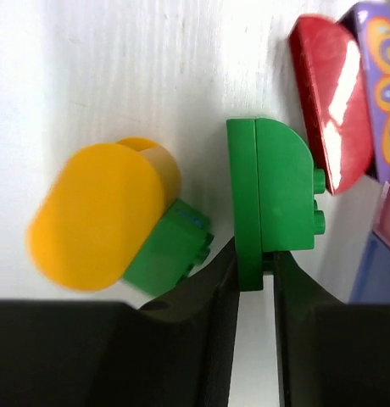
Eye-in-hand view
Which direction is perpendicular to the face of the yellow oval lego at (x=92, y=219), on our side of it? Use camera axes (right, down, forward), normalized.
(-0.15, 0.24, -0.96)

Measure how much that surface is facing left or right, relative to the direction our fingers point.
Right by 5°

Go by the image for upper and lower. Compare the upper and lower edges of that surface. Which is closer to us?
Upper

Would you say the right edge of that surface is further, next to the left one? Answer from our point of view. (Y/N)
N

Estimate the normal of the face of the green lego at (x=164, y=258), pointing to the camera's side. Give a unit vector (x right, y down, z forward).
(-0.14, 0.26, -0.95)

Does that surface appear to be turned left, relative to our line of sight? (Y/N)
Y

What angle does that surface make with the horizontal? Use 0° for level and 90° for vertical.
1°

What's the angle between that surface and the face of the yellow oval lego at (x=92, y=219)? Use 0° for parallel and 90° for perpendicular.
1°

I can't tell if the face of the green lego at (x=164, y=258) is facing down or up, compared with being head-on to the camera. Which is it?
Down

